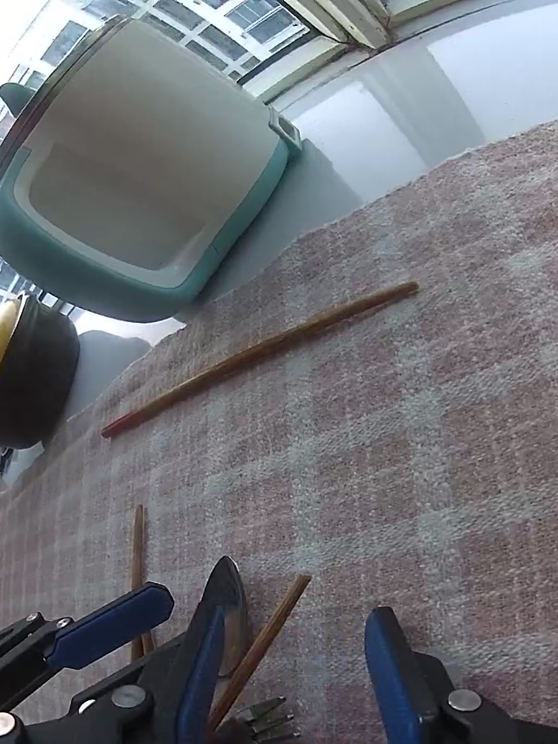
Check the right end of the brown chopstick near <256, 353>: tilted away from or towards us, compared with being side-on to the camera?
towards us

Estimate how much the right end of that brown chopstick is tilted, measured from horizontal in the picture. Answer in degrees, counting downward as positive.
-26

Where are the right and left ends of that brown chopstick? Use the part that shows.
<417, 283> and <103, 438>

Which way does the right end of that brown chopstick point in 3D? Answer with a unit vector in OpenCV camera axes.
[0.75, -0.33, -0.57]

